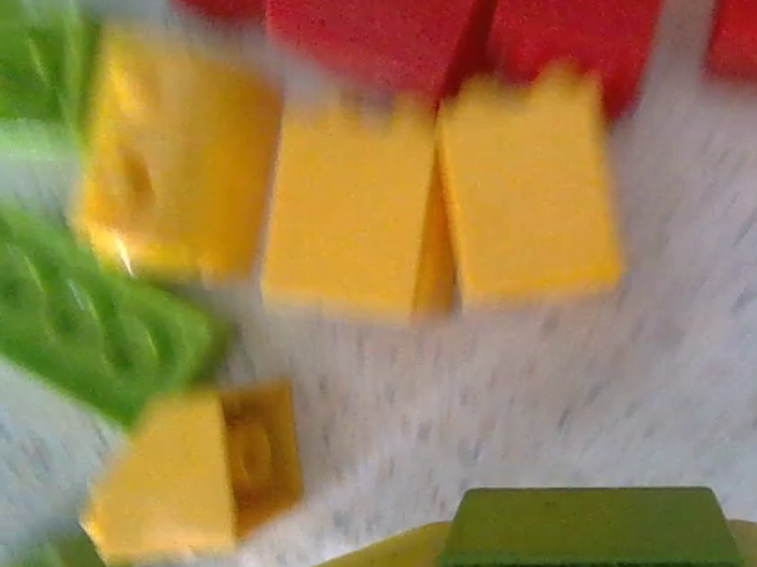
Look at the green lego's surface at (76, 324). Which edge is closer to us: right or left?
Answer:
right
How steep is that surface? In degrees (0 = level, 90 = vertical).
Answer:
0 deg
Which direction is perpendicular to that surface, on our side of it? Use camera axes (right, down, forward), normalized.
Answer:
x=-0.33, y=-0.04, z=-0.94
